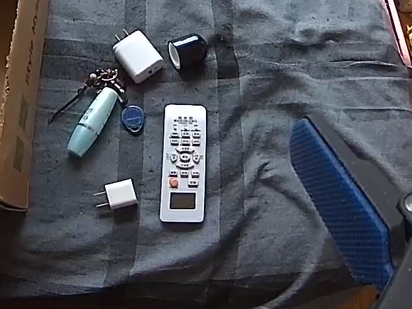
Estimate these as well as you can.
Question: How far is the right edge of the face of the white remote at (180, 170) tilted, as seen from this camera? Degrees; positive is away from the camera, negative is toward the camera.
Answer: 6

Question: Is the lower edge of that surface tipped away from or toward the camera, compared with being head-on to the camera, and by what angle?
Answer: Toward by 6°.

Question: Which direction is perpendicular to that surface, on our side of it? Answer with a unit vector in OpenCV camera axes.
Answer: x=0.16, y=-0.14, z=-0.98

